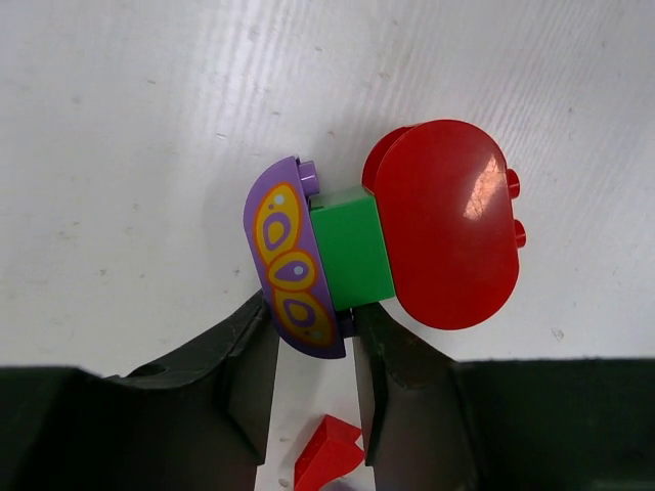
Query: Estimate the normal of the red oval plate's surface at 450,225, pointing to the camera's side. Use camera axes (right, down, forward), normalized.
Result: x=-0.01, y=0.25, z=-0.97
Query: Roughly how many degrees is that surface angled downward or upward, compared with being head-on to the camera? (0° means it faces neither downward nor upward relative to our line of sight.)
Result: 12 degrees down
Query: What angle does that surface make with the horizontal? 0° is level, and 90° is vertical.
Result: 3 degrees
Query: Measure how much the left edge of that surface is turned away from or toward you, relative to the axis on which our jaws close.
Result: 0 degrees
